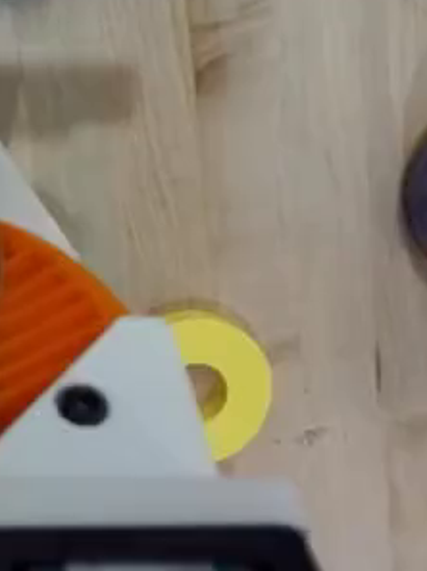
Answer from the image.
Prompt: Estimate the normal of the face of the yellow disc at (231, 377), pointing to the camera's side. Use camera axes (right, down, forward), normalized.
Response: (0.38, 0.25, -0.89)

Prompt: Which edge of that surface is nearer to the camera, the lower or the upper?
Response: Upper

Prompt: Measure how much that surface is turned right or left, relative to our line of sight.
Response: Right by 25 deg

